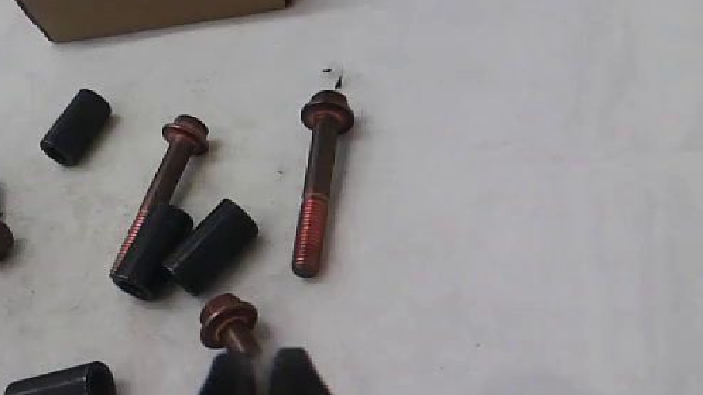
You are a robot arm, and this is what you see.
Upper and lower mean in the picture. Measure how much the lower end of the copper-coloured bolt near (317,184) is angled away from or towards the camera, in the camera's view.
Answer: 37 degrees towards the camera.
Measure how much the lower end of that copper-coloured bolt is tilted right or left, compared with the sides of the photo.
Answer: 8 degrees left.
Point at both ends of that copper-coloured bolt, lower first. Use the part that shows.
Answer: (304,277) and (331,90)
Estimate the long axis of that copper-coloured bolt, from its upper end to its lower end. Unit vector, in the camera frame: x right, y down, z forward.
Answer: x=-0.09, y=0.81, z=-0.58
